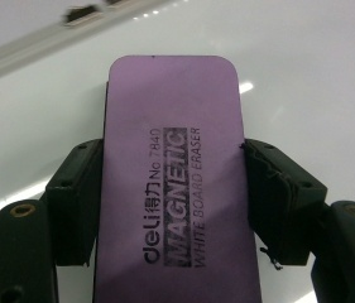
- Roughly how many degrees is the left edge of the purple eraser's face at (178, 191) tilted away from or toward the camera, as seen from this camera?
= Toward by 6 degrees.
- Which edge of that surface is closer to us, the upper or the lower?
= Lower.
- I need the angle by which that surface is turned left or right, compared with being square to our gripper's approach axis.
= 0 degrees.
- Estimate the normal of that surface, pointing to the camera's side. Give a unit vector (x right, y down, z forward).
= [0.10, -0.34, -0.94]
